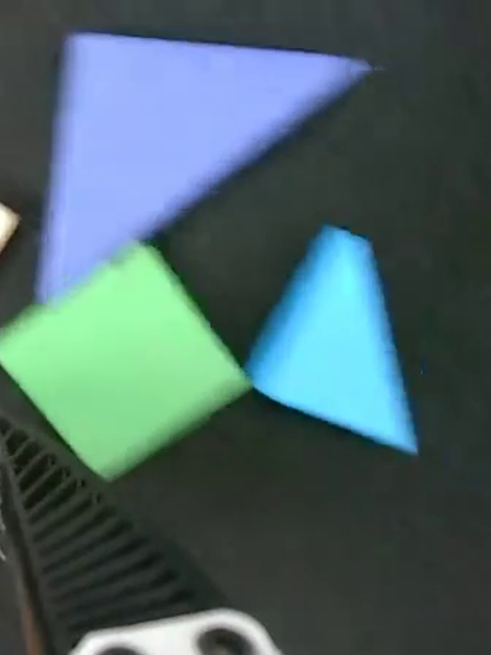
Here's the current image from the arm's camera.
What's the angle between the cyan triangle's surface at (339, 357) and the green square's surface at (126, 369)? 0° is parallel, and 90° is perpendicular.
2 deg.
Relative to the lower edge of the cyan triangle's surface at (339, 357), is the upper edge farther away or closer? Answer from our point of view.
Closer.
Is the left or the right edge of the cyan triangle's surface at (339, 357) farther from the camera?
Right.
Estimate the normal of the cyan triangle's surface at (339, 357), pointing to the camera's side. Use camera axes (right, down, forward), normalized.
[0.32, 0.27, -0.91]
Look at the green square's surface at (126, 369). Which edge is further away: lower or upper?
Lower.
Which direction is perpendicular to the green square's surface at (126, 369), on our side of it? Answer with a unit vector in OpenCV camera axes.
[0.33, 0.24, -0.91]
